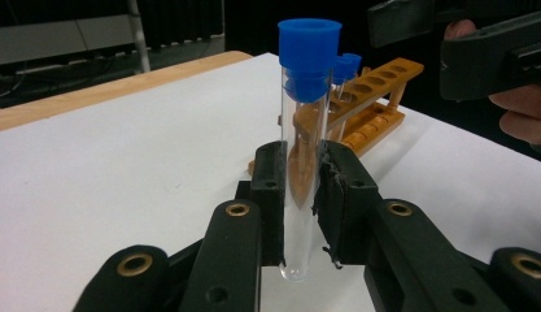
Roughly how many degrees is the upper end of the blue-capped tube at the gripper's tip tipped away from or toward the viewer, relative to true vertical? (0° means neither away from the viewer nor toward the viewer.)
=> away by 5°
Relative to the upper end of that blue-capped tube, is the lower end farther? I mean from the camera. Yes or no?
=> yes
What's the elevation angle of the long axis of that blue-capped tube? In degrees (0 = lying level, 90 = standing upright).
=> 82°
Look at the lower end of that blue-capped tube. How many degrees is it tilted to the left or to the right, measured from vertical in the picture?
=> left by 3°
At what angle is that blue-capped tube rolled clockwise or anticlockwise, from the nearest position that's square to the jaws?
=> 0°
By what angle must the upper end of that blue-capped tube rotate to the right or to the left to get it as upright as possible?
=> turn it right by 6°
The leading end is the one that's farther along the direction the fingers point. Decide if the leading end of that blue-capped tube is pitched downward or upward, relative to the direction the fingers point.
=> down
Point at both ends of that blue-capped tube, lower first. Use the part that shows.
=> 294,280 and 310,18
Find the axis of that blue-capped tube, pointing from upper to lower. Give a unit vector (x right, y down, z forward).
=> (0.01, 0.84, 0.54)
